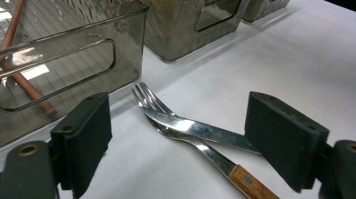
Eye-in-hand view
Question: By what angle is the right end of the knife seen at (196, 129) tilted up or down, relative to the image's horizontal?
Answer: 17° down.

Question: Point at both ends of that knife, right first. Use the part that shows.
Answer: (262, 148) and (139, 111)

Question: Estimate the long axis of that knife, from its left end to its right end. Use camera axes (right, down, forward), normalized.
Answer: [0.96, 0.28, -0.01]

